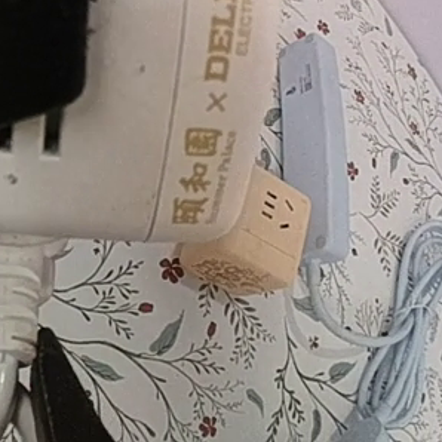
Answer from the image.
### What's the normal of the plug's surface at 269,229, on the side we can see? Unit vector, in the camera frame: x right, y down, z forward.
(0.57, -0.22, -0.79)

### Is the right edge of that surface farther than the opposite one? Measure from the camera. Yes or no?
yes

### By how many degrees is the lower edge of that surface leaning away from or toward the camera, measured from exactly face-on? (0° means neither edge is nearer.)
toward by 16°

